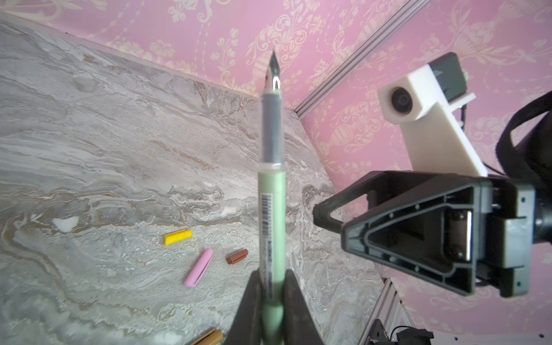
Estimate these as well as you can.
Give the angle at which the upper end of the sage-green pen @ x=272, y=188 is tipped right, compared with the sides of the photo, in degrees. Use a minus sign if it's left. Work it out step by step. Ends: upper x=271, y=52; lower x=274, y=344
Result: -1
